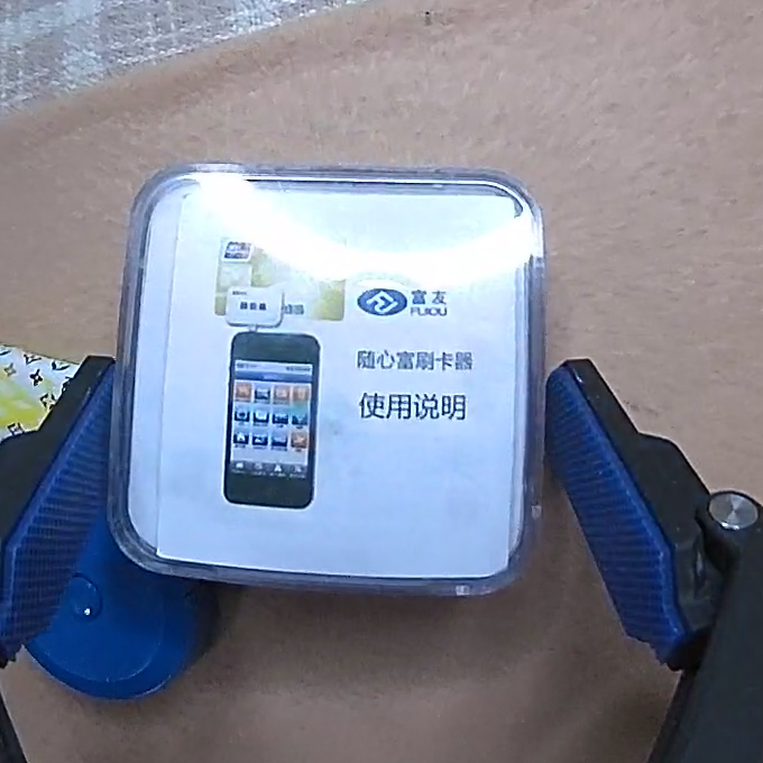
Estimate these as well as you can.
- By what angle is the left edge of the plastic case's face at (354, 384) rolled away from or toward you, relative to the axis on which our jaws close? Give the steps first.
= Normal (right, down, forward): [-0.02, 0.00, -1.00]
Line between the fingertips: [1.00, -0.01, 0.07]
Result: 5° away
